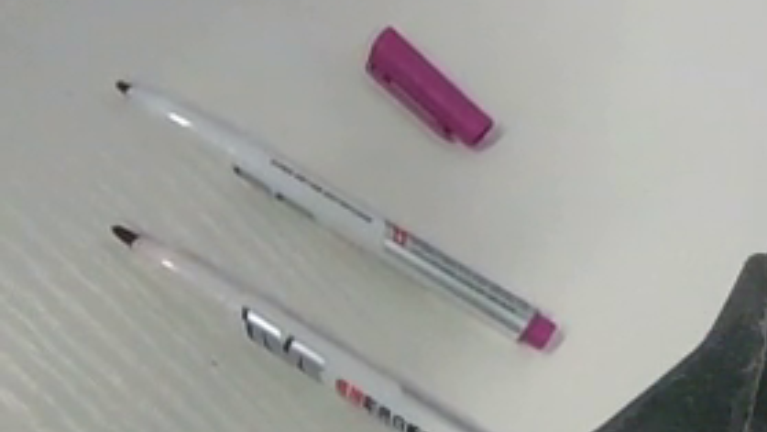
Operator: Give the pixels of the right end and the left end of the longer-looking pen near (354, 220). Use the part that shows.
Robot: (557, 342) and (120, 79)
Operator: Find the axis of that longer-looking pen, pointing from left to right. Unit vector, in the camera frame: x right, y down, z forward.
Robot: [0.82, 0.55, -0.16]
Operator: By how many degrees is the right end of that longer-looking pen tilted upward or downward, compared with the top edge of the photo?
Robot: 31 degrees down.
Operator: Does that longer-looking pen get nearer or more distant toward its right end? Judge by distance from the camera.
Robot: Nearer.
